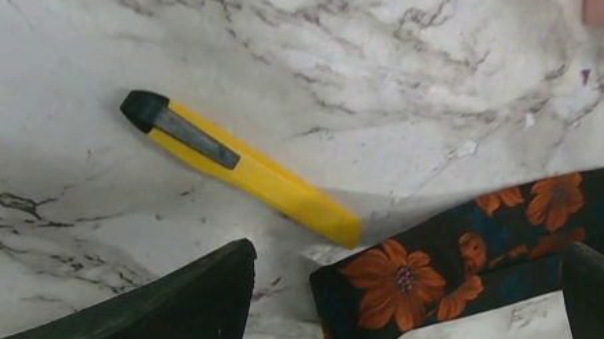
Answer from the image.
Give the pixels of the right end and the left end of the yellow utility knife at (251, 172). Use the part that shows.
(362, 236) and (124, 100)
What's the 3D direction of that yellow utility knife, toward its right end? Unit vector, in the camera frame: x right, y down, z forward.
[0.75, 0.48, 0.45]
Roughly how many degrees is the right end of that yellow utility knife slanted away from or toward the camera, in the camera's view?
24 degrees away.
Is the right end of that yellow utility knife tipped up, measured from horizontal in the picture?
No.
